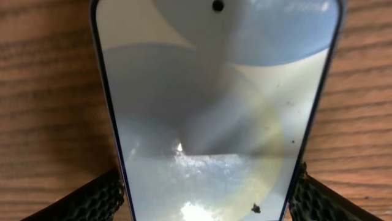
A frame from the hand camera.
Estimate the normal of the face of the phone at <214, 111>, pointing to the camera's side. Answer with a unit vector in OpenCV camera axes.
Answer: [-0.02, 0.41, -0.91]
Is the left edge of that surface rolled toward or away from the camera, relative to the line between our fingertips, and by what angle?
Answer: away from the camera by 1°
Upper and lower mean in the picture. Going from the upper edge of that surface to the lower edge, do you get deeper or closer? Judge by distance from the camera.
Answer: deeper
